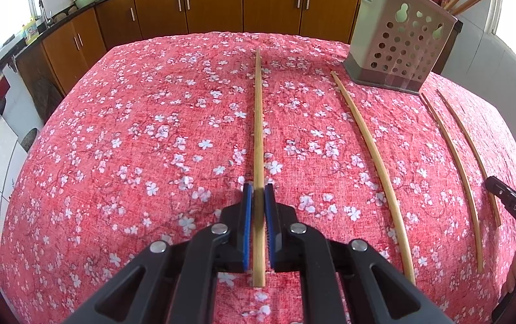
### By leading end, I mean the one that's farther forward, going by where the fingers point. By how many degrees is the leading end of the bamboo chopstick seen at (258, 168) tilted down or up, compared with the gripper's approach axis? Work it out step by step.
Ends: upper (257, 48); lower (259, 286)
Axis, lower to upper (right, down, forward): [0.00, -0.83, 0.55]
Fingers: [-0.01, -0.36, 0.93]
Result: Up by 36°.

